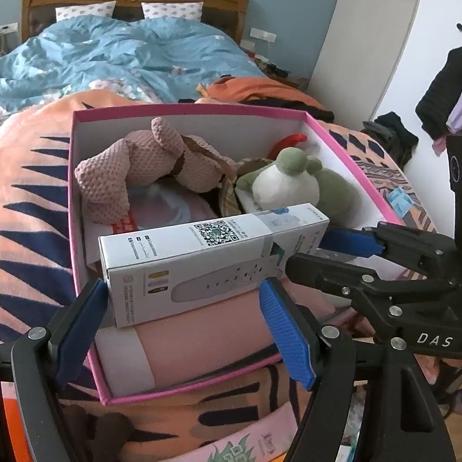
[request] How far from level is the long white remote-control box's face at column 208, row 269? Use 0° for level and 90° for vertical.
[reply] 62 degrees
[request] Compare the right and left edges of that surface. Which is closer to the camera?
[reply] the left edge
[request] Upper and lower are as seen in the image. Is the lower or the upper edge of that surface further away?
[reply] the lower edge
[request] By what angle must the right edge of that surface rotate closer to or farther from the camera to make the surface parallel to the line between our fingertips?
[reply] turn it 24 degrees closer to the camera
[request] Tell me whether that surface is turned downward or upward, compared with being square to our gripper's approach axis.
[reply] downward
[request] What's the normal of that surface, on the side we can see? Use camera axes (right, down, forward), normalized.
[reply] (0.55, 0.41, -0.73)
